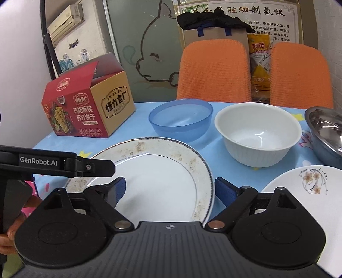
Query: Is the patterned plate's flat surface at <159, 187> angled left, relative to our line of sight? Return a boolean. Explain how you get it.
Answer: Normal (right, down, forward): (-0.29, -0.73, -0.62)
Result: True
